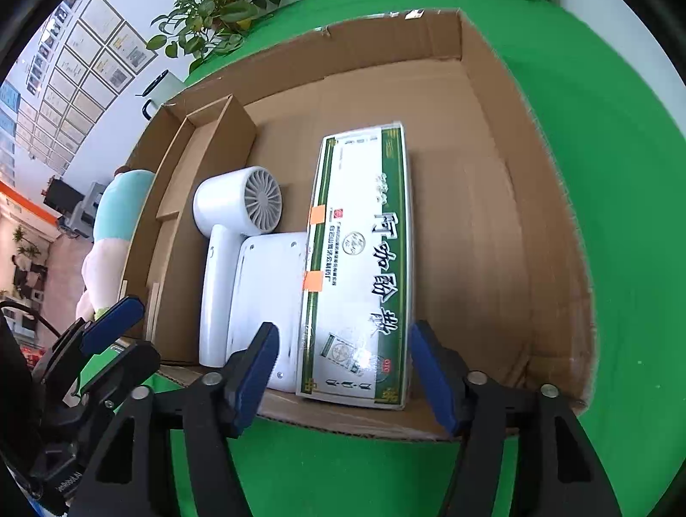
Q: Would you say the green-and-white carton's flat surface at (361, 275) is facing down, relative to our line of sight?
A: no
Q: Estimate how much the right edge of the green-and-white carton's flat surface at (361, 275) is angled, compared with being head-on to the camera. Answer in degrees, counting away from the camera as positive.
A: -15
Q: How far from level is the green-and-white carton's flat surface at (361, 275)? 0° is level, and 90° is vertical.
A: 2 degrees
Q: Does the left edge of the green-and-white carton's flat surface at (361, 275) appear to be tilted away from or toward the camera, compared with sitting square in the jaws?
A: away
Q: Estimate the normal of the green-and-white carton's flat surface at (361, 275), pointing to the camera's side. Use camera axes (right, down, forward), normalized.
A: x=-0.32, y=-0.31, z=-0.90
